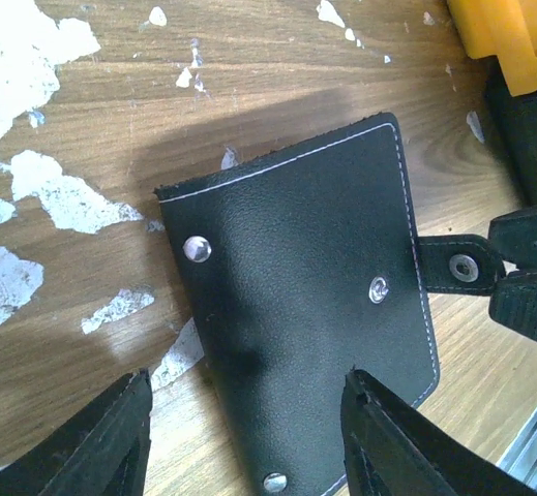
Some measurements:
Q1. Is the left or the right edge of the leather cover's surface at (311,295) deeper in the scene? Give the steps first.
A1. Normal (right, down, forward): [0.56, 0.10, -0.82]
Result: right

